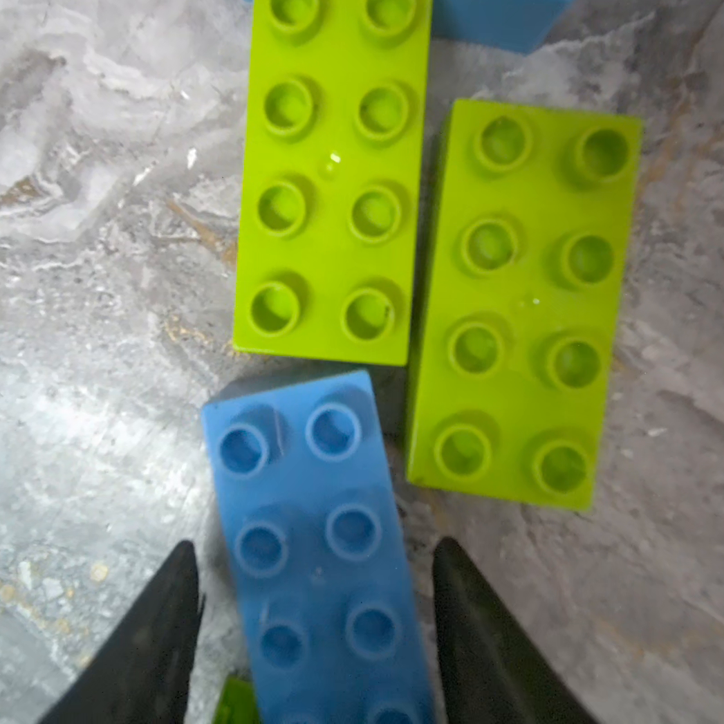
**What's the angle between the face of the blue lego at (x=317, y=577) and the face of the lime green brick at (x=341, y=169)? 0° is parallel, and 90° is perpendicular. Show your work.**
Normal (right, down, forward): (0.03, 0.09, -1.00)
Other normal: (0.03, 0.13, -0.99)
Result: 2°

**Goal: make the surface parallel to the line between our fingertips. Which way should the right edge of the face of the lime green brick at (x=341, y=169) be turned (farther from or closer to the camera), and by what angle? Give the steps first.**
Normal (right, down, forward): (0.03, 0.13, -0.99)
Line between the fingertips: (0.99, -0.01, 0.11)
Result: turn it farther from the camera by 5°

